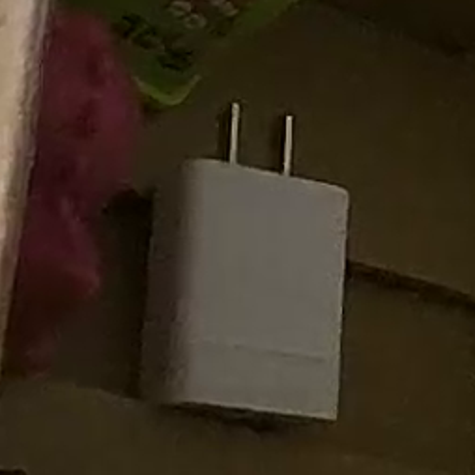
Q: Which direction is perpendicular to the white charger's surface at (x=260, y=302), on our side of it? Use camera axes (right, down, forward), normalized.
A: (0.43, -0.24, -0.87)
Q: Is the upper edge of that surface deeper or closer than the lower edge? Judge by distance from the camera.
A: deeper
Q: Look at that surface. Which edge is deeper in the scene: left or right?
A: right
